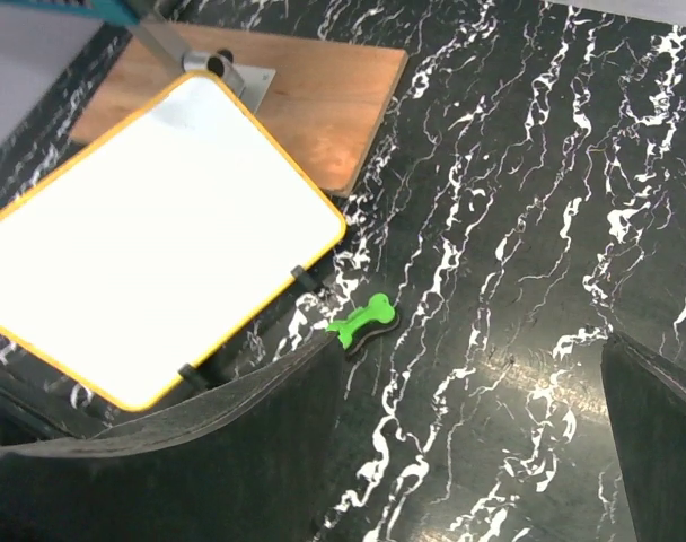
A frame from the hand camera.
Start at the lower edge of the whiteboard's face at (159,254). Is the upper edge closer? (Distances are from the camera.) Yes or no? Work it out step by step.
Normal (right, down, forward): [0.18, 0.25, -0.95]
Result: Yes

